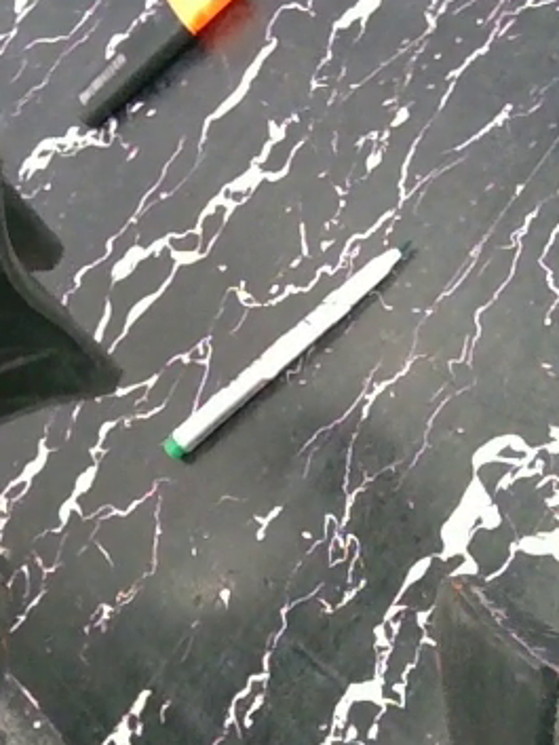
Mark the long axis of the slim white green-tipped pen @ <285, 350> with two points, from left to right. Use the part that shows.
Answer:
<168, 453> and <407, 244>
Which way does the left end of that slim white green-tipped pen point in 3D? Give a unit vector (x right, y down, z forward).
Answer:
(-0.75, 0.65, 0.11)
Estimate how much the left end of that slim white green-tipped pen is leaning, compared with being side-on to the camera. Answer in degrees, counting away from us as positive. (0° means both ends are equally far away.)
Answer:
6
